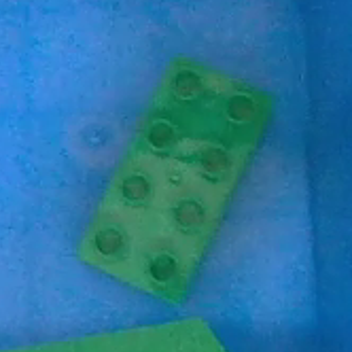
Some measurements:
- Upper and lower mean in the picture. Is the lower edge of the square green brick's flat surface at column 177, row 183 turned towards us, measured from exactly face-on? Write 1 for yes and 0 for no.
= 1
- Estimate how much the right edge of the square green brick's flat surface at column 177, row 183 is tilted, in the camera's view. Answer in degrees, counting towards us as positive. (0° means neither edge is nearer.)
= 1
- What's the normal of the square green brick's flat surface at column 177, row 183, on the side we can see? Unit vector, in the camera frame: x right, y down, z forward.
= x=-0.03, y=-0.15, z=-0.99
